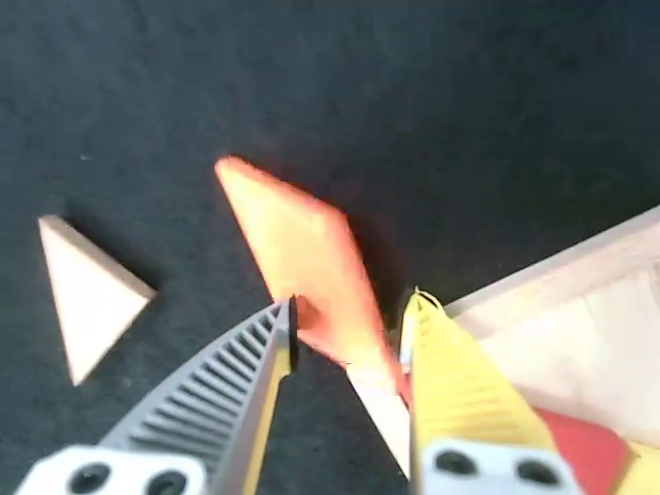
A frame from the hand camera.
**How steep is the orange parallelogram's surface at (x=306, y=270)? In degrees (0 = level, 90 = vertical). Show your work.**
Normal (right, down, forward): x=-0.25, y=0.38, z=-0.89
Up: x=-0.01, y=0.25, z=-0.97
Result: 16°

